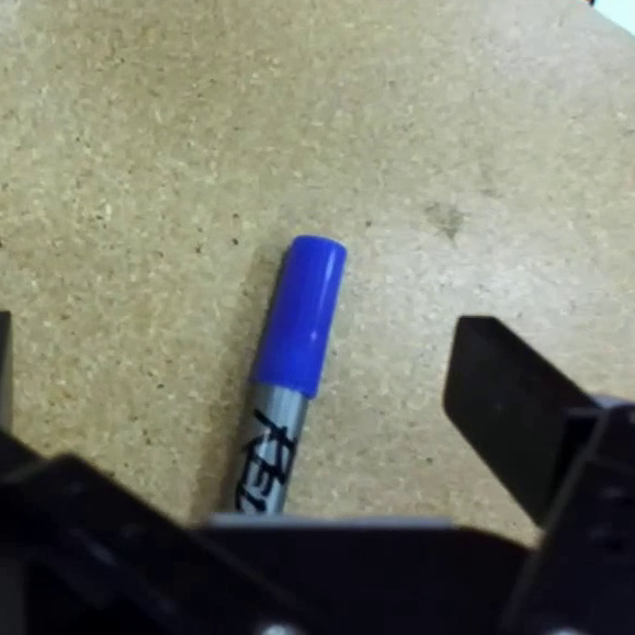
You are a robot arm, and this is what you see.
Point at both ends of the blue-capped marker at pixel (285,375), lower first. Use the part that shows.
(250,518) and (319,237)
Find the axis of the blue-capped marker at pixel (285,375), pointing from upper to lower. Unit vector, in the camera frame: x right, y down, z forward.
(-0.23, 0.94, -0.26)
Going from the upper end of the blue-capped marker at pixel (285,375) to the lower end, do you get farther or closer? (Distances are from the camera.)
Closer.
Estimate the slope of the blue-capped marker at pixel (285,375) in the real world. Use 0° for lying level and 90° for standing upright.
1°.
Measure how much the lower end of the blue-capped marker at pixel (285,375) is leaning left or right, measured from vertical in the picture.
Left by 14°.
